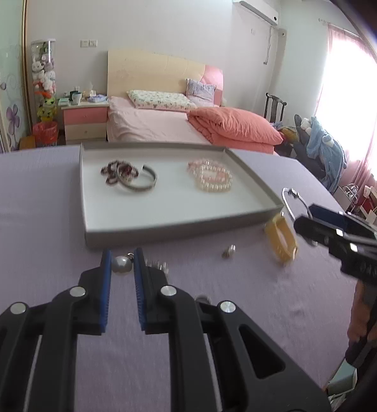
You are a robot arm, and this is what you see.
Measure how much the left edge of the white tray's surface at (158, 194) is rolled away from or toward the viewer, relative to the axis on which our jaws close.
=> 3° toward the viewer
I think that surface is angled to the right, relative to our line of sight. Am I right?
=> Yes
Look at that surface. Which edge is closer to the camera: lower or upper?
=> The lower edge
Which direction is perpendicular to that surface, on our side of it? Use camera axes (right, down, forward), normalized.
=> (0.29, -0.71, -0.64)
